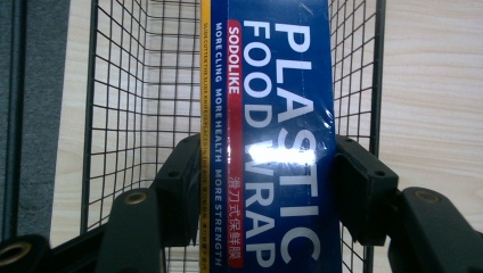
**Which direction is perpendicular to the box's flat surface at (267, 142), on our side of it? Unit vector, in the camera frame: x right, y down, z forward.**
[0.13, -0.10, -0.99]

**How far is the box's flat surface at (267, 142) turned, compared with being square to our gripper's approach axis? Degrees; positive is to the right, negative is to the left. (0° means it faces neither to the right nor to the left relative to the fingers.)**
8

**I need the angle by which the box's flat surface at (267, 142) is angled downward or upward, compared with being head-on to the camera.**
up by 5 deg

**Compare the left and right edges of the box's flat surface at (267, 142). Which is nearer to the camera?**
left

